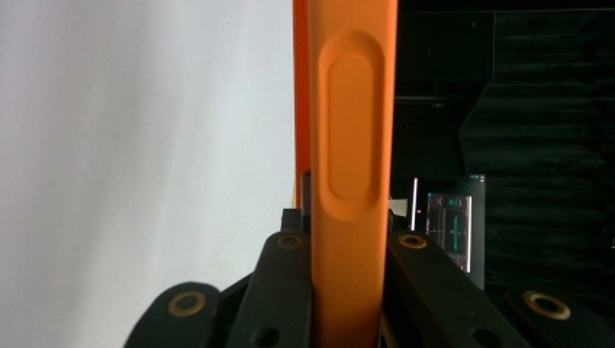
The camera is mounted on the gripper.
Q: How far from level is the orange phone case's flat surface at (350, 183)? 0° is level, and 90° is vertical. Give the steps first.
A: Normal (right, down, forward): (0.01, 0.26, -0.96)
Up: (0.96, 0.07, -0.27)
Result: 73°
